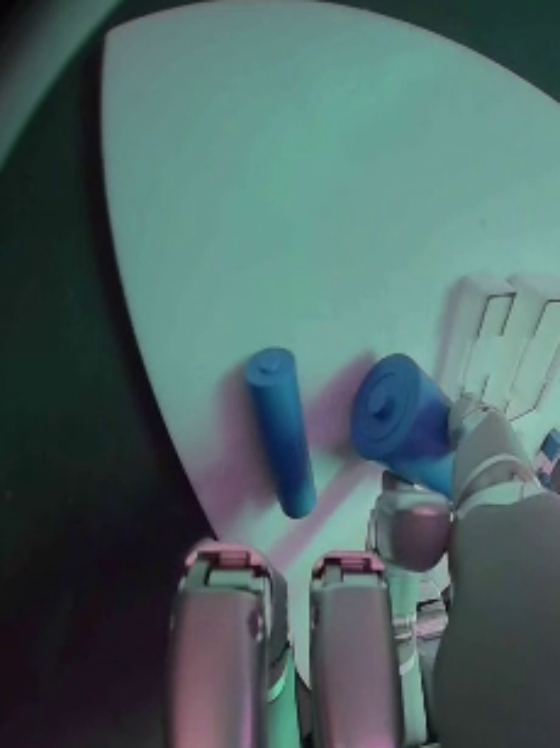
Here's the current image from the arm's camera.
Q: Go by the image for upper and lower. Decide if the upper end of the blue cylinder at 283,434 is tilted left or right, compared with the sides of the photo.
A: left
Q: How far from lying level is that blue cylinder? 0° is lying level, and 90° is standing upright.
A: 1 deg
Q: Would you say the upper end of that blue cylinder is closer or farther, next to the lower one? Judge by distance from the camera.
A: closer
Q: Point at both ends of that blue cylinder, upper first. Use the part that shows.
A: 267,348 and 303,517
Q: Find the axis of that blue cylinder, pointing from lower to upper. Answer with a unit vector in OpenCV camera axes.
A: x=-0.18, y=-0.81, z=-0.56
